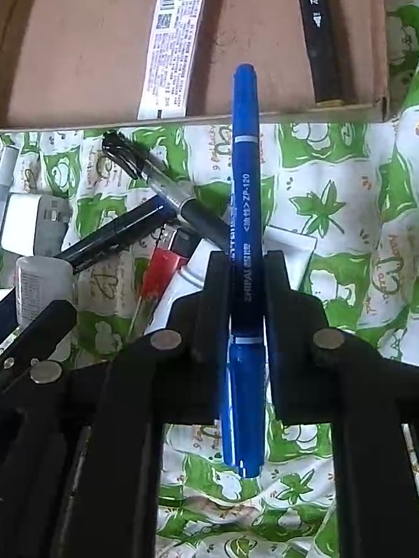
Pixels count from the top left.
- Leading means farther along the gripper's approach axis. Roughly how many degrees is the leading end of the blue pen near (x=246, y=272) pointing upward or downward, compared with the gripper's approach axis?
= upward by 60°
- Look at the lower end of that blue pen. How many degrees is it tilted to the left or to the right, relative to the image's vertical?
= 0°
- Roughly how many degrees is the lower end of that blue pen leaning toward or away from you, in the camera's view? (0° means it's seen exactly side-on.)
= away from me by 2°
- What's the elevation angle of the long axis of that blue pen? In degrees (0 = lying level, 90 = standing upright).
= 5°
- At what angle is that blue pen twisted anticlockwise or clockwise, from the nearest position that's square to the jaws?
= 0°
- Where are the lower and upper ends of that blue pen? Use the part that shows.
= (x=246, y=477) and (x=245, y=64)
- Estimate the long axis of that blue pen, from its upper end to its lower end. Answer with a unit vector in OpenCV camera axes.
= [-0.01, 1.00, 0.05]
